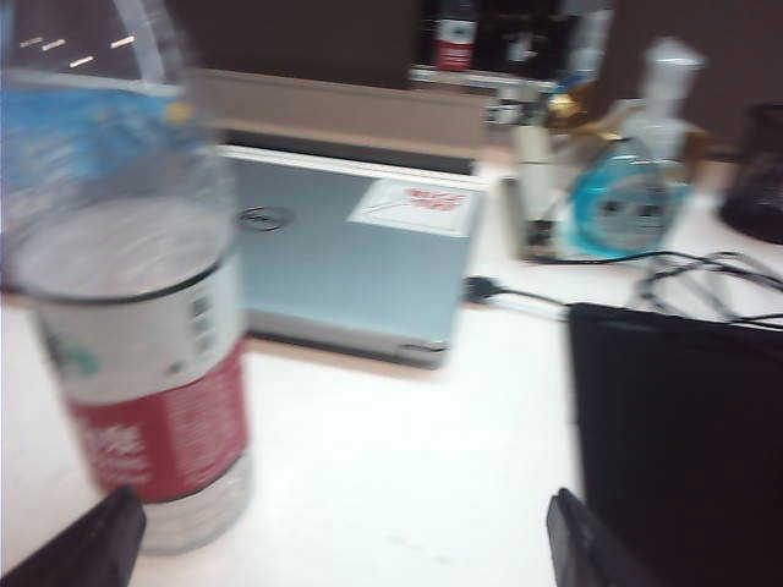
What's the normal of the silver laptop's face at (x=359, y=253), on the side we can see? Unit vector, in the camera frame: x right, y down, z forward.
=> [0.04, -0.83, -0.56]
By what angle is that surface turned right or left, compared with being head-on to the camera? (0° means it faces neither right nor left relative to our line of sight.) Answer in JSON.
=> {"direction": "right", "degrees": 2}
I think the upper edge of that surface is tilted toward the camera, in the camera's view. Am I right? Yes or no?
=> No
